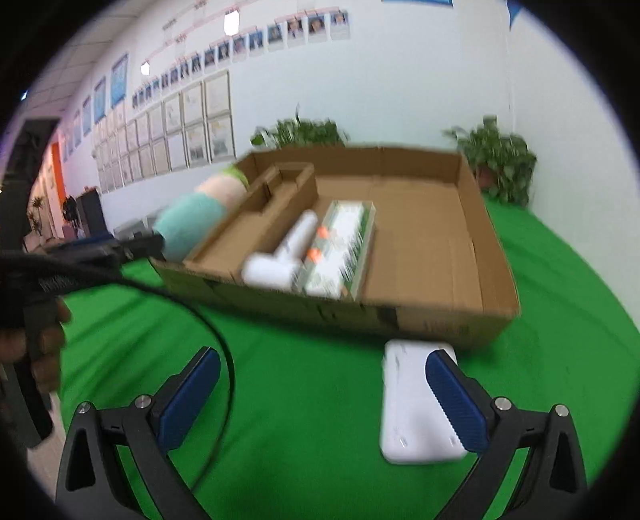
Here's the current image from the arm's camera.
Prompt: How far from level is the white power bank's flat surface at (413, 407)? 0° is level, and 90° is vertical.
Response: 3°.

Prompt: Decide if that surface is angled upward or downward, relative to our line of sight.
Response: Up.

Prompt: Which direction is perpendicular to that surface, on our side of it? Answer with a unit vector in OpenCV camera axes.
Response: [-0.10, -0.87, -0.48]

